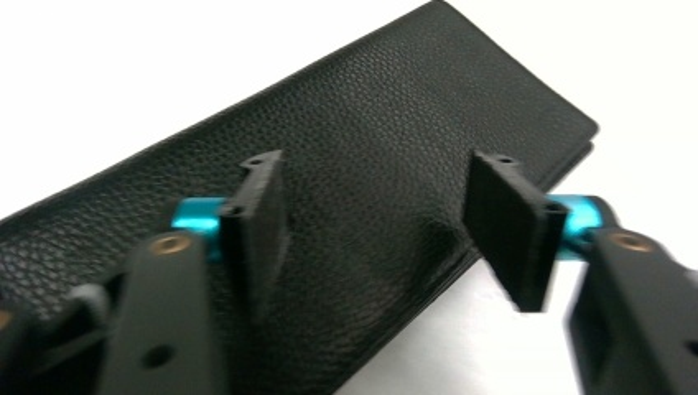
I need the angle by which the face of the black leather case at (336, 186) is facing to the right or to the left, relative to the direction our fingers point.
9 degrees to the right
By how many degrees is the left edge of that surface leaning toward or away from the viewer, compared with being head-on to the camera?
6 degrees toward the viewer
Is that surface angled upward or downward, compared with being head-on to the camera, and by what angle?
27 degrees upward
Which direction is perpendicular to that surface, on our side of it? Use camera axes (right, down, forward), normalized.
x=0.12, y=-0.42, z=-0.90
